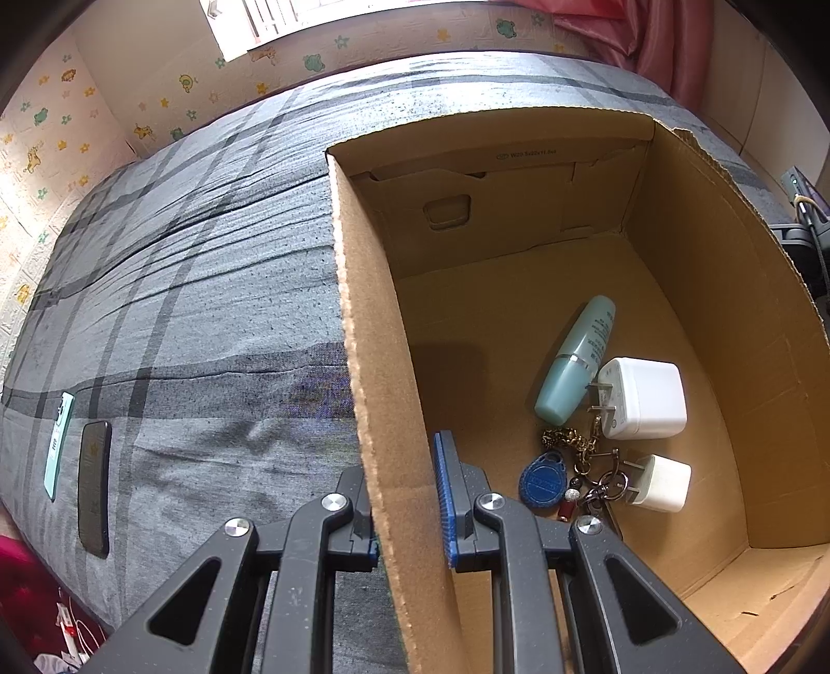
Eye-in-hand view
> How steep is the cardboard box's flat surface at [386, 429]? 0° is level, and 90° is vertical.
74 deg
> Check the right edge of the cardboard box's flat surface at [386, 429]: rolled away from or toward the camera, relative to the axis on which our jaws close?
Away from the camera
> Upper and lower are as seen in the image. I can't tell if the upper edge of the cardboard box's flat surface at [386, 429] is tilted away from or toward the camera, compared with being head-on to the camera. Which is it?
Away from the camera
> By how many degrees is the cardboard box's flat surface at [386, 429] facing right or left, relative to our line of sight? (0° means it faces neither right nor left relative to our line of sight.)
64 deg right
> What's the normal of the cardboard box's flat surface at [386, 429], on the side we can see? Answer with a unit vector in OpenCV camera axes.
(0.90, -0.36, -0.25)
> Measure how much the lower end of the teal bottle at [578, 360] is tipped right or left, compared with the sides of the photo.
26 deg left
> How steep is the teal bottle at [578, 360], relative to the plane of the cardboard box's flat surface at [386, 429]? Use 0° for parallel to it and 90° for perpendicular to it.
46 deg
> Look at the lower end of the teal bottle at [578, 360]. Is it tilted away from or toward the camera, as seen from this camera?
Toward the camera
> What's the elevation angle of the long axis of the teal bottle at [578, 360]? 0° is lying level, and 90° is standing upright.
1 deg
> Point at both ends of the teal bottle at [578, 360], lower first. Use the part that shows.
[546, 422] and [606, 296]
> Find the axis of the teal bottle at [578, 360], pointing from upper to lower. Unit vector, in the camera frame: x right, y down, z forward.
(-0.59, 0.74, -0.32)
